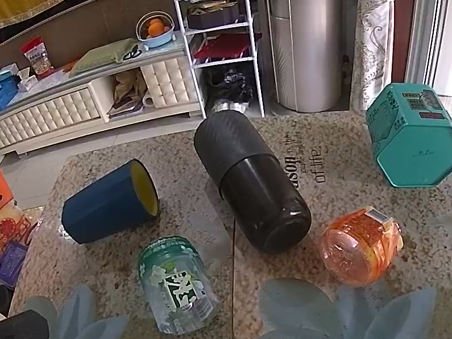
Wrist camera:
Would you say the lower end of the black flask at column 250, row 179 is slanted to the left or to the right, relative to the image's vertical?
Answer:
right
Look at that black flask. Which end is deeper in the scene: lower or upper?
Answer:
upper
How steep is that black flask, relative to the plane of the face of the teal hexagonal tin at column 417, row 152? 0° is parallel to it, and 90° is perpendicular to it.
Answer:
62 deg
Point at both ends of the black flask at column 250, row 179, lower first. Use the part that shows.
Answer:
column 291, row 248 and column 210, row 110
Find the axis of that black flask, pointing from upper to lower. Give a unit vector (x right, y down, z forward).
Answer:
[0.38, 0.68, -0.62]
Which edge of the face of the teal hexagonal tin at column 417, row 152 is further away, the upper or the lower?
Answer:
lower
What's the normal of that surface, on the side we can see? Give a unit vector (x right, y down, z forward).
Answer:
[-0.09, 0.70, -0.71]
